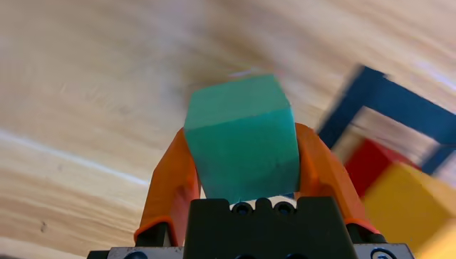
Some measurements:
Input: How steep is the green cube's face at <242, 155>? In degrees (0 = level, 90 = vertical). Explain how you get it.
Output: Normal (right, down, forward): [0.03, 0.41, -0.91]
Up: [0.05, 0.48, -0.88]
Result: 4 degrees.
